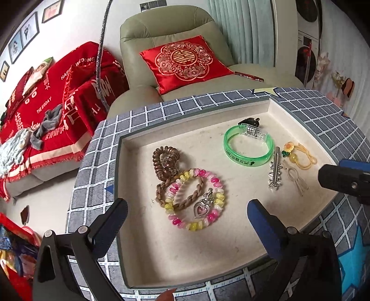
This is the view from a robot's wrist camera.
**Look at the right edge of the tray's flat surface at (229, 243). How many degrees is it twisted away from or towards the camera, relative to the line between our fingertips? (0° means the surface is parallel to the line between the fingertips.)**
9 degrees towards the camera

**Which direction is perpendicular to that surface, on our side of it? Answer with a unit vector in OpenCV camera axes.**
(-0.15, -0.67, -0.72)

